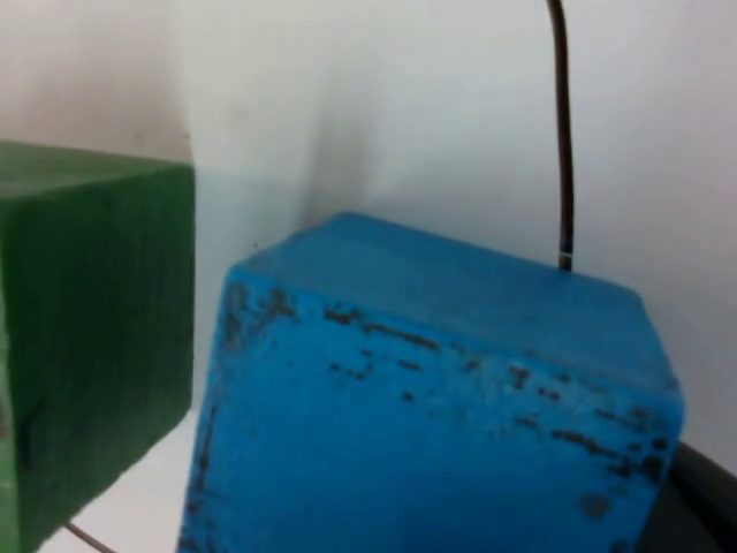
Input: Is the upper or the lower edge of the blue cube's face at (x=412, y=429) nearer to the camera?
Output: The upper edge.
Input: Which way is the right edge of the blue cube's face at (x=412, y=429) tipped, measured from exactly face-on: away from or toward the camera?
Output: Toward the camera.
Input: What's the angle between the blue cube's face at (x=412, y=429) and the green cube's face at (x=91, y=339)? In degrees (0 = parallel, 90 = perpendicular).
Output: 89 degrees.
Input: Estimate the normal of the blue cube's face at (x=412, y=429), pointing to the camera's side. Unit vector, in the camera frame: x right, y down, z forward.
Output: x=-0.19, y=0.24, z=-0.95
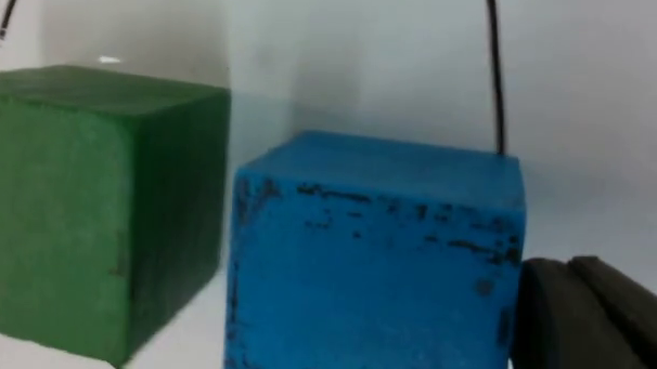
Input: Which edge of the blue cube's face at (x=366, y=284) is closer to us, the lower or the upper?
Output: The upper edge.
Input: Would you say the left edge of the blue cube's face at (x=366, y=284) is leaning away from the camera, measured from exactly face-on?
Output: Yes.
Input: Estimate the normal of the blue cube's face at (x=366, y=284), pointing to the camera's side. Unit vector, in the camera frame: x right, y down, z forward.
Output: x=-0.21, y=0.20, z=-0.96
